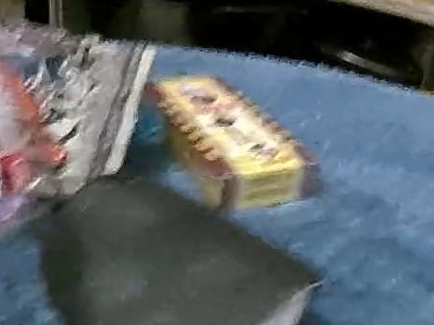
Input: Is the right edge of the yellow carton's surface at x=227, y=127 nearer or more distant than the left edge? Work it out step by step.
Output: Normal (right, down, forward): (0.09, -0.86, -0.50)
Result: more distant
